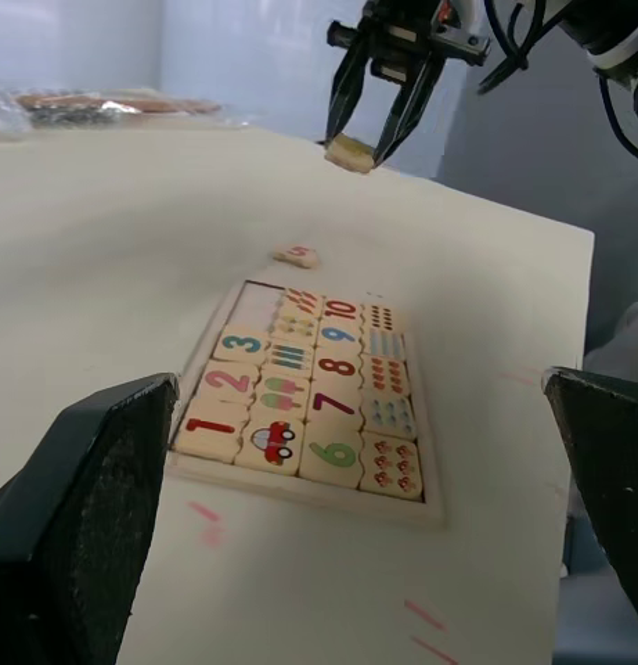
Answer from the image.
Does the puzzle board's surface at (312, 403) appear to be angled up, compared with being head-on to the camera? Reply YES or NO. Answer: YES
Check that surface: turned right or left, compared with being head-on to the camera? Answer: right
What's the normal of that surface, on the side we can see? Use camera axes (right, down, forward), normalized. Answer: (0.21, -0.85, -0.48)
